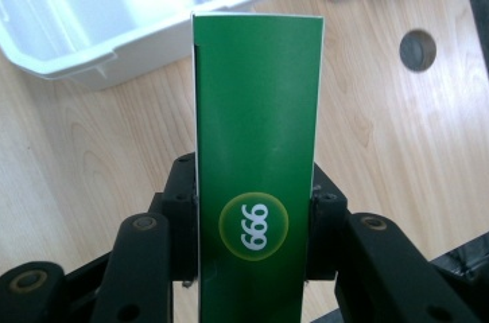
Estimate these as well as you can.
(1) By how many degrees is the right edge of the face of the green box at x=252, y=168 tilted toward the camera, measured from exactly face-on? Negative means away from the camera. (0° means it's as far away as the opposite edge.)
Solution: -7
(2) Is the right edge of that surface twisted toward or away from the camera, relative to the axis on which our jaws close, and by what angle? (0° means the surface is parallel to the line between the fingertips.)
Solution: 0°.
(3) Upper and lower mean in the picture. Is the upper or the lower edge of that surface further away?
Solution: Lower.
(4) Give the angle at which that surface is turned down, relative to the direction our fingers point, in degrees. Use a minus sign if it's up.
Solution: -6
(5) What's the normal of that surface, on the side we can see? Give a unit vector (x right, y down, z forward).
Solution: (0.09, 0.21, -0.97)
